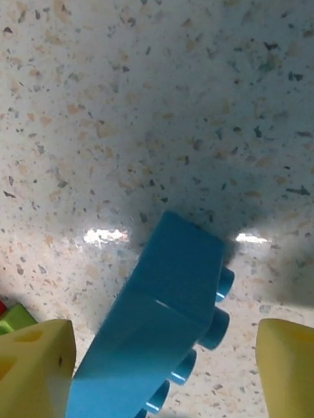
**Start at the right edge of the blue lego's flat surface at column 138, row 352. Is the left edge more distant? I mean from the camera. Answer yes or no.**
yes

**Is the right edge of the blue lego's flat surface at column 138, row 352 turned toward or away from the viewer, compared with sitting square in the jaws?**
toward the viewer

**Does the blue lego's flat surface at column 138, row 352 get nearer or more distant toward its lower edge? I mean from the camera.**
more distant

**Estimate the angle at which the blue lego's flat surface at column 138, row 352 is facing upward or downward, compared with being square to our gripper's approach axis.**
2° downward

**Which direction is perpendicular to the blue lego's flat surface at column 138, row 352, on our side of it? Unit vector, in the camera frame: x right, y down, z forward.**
[-0.23, 0.47, -0.85]

